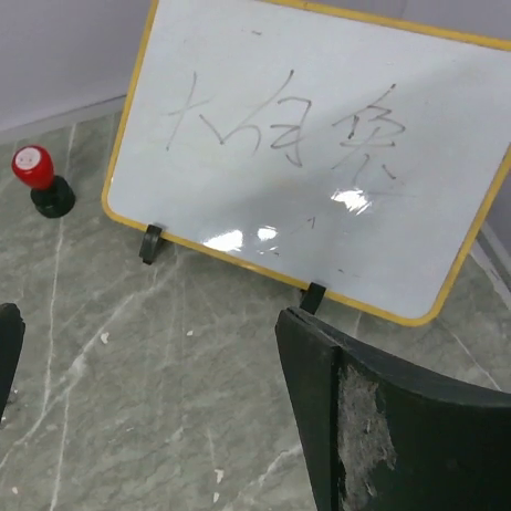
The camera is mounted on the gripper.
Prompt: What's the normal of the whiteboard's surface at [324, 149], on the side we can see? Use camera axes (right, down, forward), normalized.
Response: (-0.12, 0.13, -0.98)

